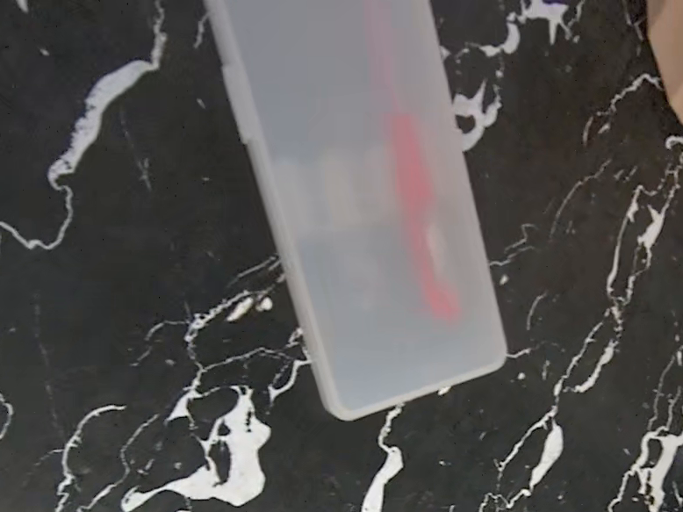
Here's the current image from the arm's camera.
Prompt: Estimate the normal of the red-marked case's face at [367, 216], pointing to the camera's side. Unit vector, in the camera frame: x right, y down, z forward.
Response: [0.17, -0.26, -0.95]

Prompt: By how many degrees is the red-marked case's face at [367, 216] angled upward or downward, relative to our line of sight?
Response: 18 degrees upward

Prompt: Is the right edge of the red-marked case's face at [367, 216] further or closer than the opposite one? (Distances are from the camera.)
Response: Further

